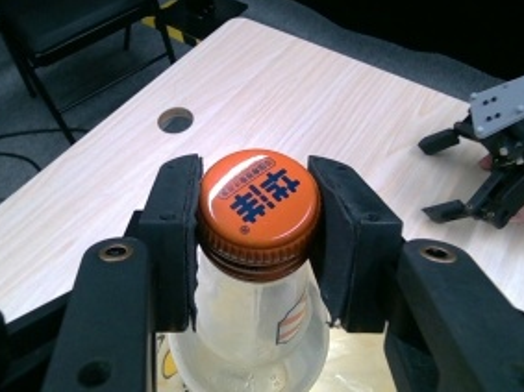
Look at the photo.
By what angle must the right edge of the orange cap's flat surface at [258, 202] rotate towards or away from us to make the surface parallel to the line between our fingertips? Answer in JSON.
{"turn": "away", "degrees": 1}
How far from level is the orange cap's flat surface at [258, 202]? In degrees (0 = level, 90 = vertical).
6 degrees
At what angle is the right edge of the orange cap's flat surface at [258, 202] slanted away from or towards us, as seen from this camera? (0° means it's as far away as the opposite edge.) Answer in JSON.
{"direction": "away", "degrees": 4}
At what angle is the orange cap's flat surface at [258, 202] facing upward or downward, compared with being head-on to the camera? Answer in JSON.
{"direction": "up", "degrees": 36}
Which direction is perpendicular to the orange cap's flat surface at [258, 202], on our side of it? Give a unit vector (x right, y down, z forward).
[0.06, -0.60, -0.80]
